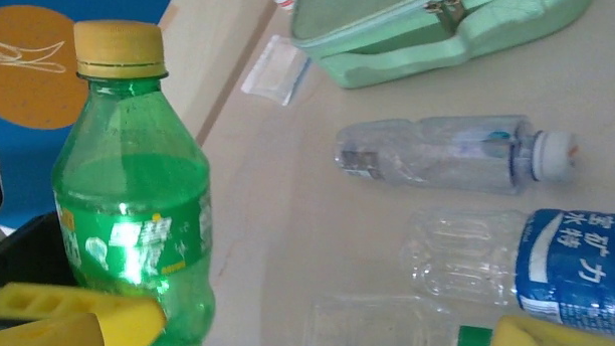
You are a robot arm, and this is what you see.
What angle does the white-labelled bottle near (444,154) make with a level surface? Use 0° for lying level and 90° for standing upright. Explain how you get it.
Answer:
Ends: right (576,158); left (335,150)
Axis, left to right (right, down, forward): (0.76, 0.06, -0.65)
Up: (-0.63, -0.39, -0.67)
Result: 4 degrees.
